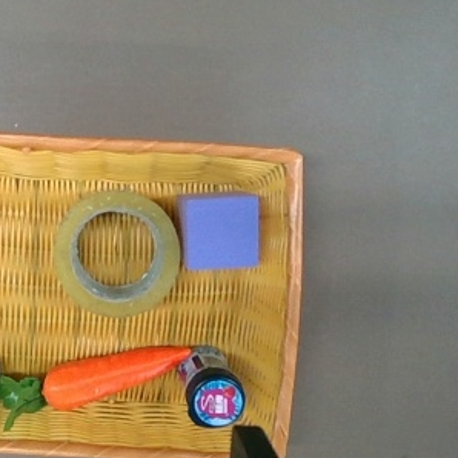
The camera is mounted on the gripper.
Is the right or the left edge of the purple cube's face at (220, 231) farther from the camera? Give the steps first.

Normal (right, down, forward): (0.19, 0.11, -0.98)
Result: Right.

